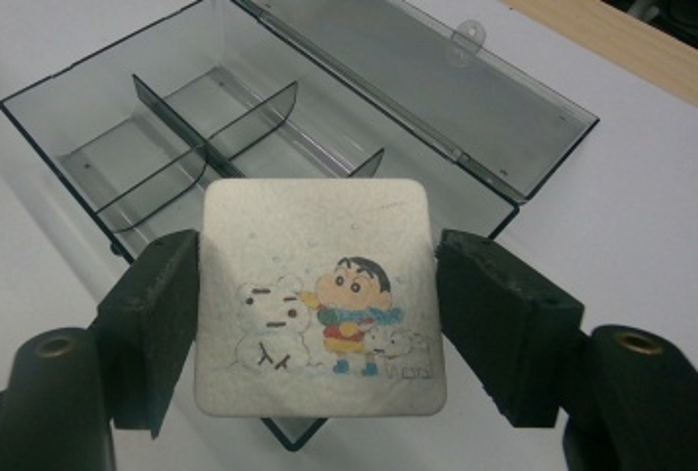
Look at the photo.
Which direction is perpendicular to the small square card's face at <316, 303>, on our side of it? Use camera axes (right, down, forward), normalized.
x=0.12, y=-0.29, z=-0.95

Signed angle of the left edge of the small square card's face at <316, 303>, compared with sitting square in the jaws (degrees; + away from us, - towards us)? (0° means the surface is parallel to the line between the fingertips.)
2

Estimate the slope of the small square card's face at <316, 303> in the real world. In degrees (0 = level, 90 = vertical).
11°

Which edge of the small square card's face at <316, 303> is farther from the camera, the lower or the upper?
upper

